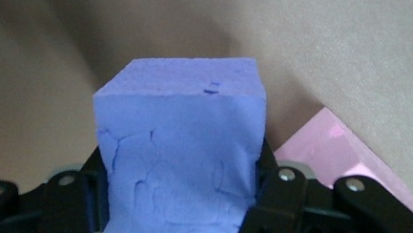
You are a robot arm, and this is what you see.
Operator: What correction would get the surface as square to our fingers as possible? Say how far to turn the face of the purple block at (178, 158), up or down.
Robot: Turn it down by 4 degrees.
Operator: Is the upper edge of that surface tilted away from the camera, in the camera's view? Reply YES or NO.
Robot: NO
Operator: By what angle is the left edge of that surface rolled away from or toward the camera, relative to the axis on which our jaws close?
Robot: Away from the camera by 3 degrees.
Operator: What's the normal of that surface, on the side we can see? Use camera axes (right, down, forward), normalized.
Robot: (-0.06, 0.32, -0.94)
